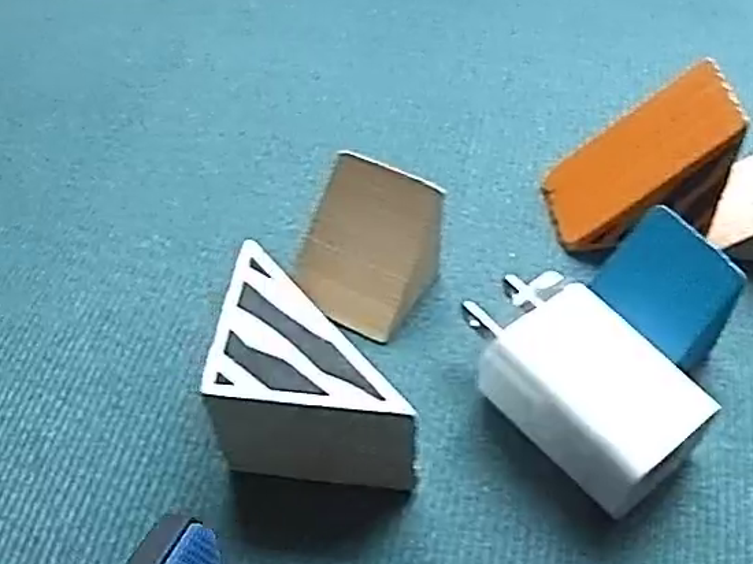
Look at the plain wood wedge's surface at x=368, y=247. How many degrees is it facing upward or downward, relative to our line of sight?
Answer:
3° up
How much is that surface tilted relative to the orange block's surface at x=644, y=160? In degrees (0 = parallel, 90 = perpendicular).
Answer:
37°
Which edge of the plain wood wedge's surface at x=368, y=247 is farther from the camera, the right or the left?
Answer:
left
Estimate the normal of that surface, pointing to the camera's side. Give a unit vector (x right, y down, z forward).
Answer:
x=-0.38, y=-0.01, z=-0.93
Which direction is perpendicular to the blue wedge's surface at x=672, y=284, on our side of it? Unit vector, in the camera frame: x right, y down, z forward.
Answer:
x=-0.57, y=-0.17, z=-0.80
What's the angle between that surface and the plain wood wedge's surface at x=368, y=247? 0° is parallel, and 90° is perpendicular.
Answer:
17°
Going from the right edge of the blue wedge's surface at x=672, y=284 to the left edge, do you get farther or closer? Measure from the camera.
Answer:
farther
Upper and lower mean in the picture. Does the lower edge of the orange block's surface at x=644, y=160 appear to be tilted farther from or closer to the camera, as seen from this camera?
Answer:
closer
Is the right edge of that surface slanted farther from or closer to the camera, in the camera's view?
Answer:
closer
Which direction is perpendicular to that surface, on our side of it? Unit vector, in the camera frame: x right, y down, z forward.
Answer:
x=-0.72, y=-0.40, z=-0.57
